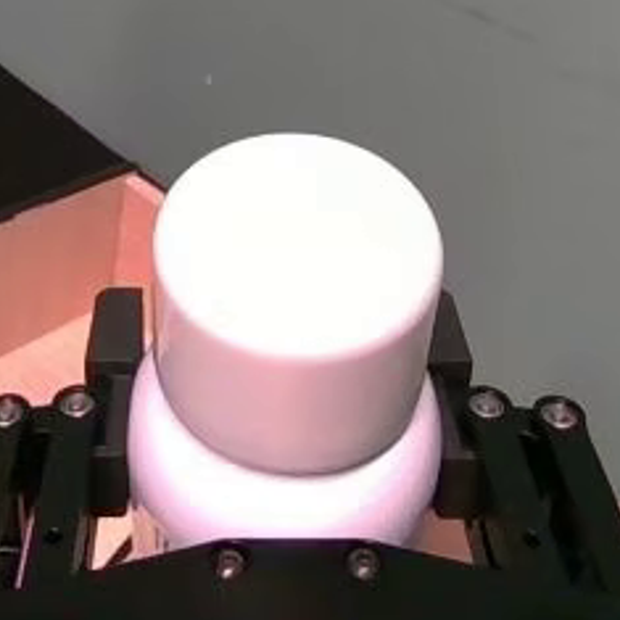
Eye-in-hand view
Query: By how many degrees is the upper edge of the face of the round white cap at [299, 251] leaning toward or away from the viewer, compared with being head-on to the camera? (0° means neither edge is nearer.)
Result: 42 degrees away from the viewer.
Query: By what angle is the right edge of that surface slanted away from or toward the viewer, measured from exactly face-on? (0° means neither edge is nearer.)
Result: 3 degrees away from the viewer.
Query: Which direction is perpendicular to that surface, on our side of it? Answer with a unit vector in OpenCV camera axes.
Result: (0.05, -0.63, -0.78)
